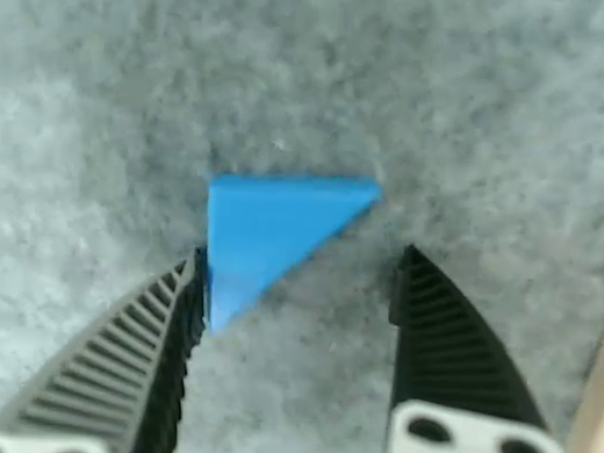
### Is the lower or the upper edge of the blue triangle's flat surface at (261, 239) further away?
Lower.

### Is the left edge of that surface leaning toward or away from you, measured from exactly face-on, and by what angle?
4 degrees toward.

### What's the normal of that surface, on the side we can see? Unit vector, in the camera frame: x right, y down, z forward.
(0.13, 0.45, -0.88)

